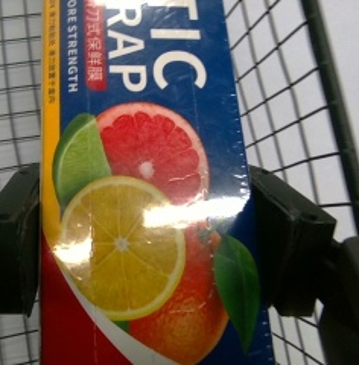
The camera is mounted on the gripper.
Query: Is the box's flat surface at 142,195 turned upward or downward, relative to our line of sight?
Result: Up
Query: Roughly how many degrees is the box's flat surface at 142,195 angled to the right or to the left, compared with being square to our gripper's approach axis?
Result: 1° right
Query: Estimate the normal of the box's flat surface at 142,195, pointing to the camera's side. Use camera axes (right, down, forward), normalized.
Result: x=0.22, y=-0.22, z=-0.95
